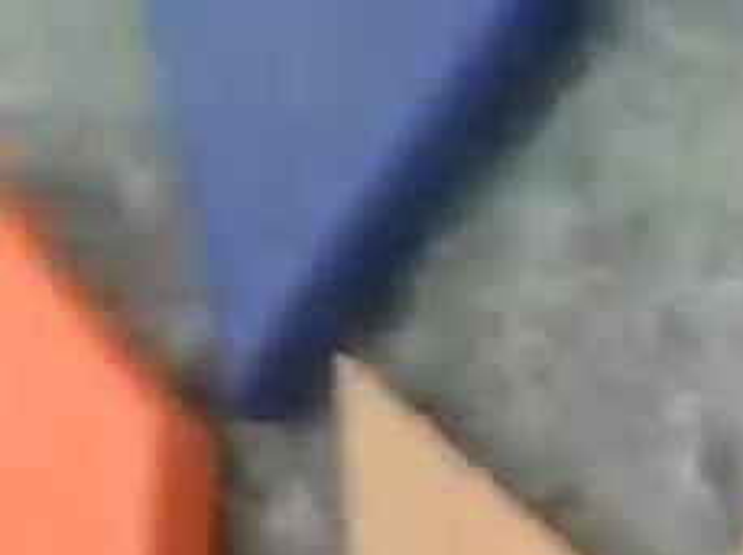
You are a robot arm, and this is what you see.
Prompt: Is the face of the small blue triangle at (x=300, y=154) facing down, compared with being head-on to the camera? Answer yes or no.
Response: No

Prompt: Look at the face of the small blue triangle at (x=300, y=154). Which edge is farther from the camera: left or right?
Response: Left

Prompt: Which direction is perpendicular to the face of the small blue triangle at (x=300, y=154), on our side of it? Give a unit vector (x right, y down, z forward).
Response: [-0.34, -0.27, -0.90]

